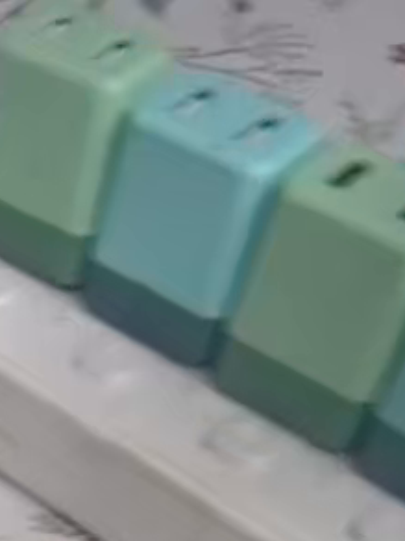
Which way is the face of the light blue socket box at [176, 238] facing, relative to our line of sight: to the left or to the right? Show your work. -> Normal (right, down, forward): [-0.53, 0.32, -0.78]
Result: left
